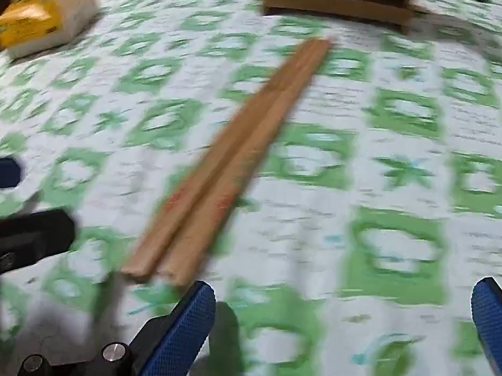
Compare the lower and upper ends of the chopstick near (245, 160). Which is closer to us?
Lower
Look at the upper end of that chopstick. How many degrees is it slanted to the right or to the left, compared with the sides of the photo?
Right by 33°
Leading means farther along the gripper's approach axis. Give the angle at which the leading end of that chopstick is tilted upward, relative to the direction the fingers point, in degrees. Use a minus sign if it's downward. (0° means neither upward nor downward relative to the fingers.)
36
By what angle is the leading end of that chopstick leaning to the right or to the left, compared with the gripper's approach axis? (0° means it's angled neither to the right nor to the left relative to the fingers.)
Right by 19°
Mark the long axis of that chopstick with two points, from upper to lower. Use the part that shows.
(330, 41) and (171, 285)
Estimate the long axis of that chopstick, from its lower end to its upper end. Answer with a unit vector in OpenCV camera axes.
x=0.43, y=-0.74, z=0.52
